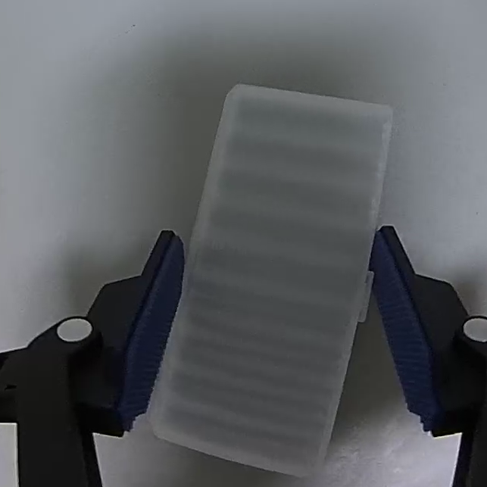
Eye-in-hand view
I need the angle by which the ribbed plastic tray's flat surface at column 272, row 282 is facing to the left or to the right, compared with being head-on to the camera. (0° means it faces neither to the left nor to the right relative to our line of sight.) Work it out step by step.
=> Normal (right, down, forward): [-0.18, -0.06, -0.98]
Result: To the left by 7°.
